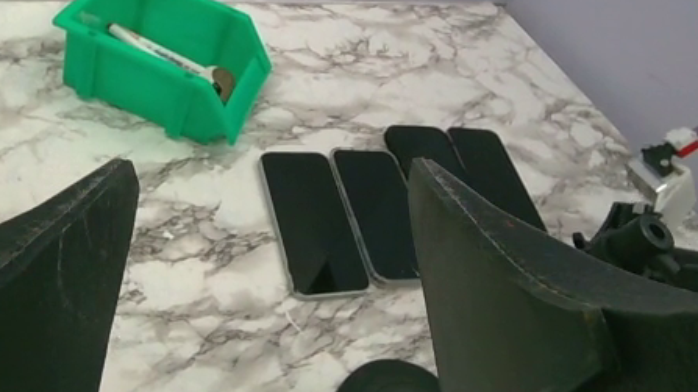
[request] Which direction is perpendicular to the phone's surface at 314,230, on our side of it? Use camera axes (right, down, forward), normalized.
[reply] x=0.36, y=-0.58, z=-0.73
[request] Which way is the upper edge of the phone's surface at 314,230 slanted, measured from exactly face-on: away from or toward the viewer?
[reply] away
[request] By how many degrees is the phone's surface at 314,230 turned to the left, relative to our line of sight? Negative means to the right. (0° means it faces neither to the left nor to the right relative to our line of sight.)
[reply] -23
